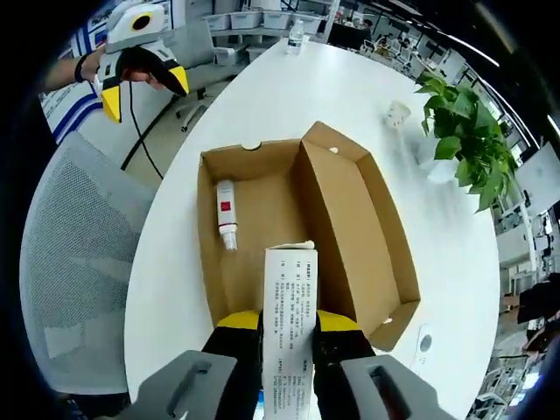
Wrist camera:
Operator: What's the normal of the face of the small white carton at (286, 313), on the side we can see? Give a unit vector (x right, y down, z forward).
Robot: x=-0.01, y=-0.37, z=-0.93
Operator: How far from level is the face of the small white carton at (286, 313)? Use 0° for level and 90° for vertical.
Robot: 7°
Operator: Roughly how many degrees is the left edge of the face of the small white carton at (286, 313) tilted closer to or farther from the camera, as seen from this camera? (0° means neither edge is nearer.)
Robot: Closer by 2°
